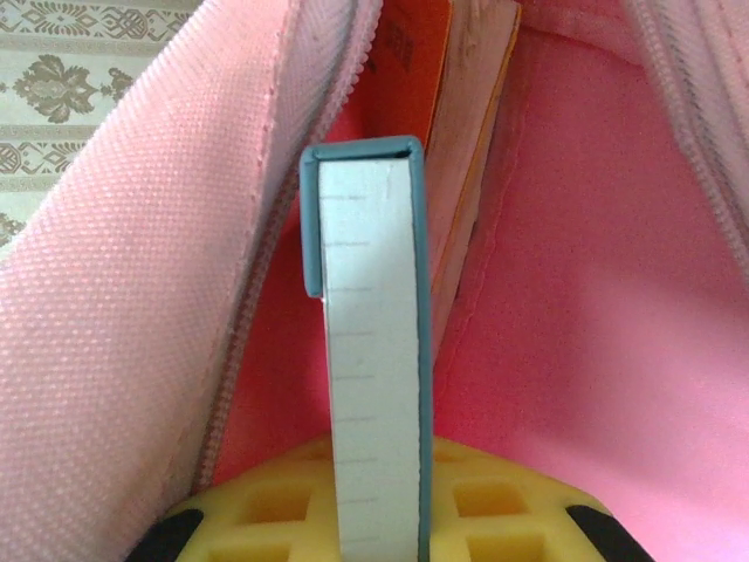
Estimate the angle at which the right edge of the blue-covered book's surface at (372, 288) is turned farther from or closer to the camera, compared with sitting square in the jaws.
Farther by 8°.
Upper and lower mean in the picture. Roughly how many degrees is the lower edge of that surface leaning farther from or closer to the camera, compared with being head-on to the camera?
Farther by 5°.
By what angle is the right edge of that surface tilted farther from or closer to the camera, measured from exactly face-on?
Farther by 7°.
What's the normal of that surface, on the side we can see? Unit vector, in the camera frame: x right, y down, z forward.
[0.13, 0.07, -0.99]
